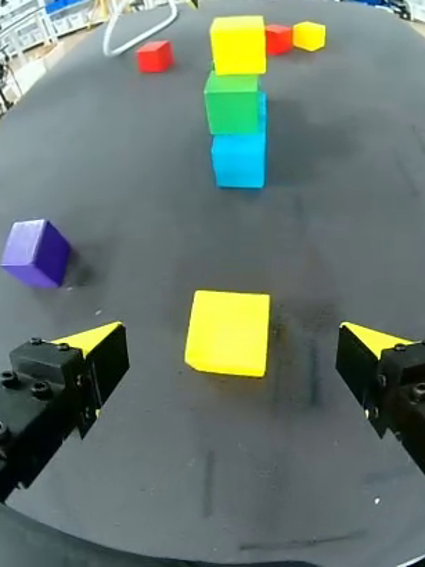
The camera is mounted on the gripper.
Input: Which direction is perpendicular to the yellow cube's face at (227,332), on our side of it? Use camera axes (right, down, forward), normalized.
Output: x=-0.13, y=-0.36, z=-0.93
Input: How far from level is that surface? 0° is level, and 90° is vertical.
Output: 2°
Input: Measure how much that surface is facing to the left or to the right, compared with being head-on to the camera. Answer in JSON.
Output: {"direction": "left", "degrees": 5}
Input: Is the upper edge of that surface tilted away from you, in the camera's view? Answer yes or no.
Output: Yes
